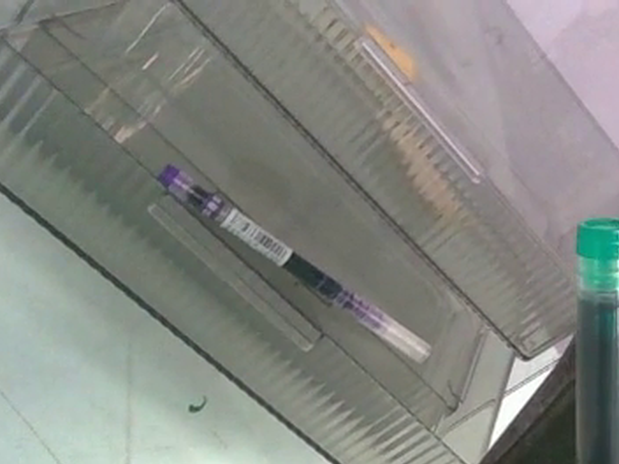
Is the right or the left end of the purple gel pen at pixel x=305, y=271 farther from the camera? right
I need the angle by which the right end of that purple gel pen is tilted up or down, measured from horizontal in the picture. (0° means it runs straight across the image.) down by 35°
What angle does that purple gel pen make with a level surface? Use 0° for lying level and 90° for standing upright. 1°
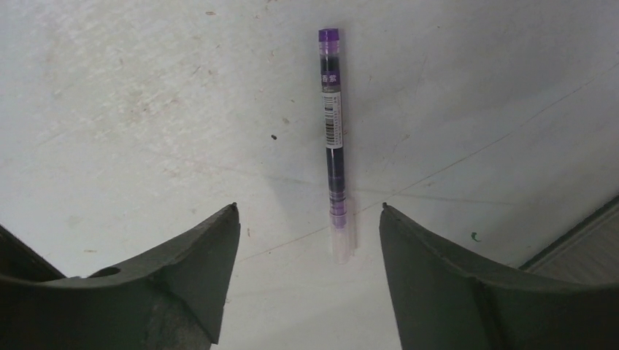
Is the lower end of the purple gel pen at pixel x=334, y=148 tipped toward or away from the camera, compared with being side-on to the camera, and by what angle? away by 28°
